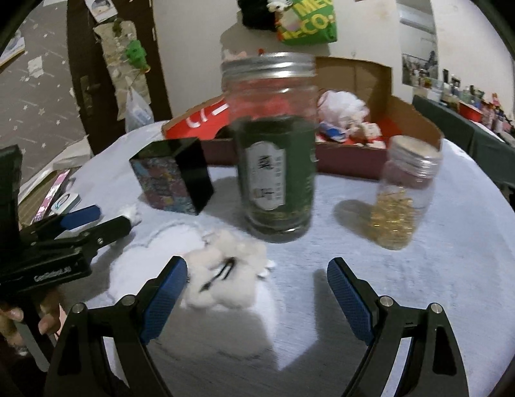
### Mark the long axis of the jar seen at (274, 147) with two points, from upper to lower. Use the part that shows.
(266, 53) and (278, 242)

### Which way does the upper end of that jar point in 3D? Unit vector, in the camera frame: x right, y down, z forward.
[-0.09, -0.84, -0.53]

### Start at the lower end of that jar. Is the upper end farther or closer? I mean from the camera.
closer

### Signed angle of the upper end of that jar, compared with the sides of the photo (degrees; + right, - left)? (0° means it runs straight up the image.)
-4

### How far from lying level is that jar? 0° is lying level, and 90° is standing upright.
85°

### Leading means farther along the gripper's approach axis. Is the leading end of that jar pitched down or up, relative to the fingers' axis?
down

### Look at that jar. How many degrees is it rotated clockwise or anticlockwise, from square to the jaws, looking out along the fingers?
6° anticlockwise

